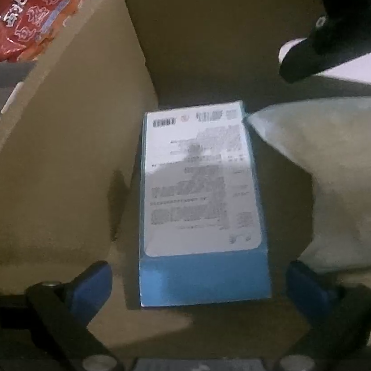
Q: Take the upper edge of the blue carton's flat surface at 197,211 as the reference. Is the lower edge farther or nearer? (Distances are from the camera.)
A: Nearer.
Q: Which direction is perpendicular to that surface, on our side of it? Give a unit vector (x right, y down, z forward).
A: [-0.15, -0.47, -0.87]
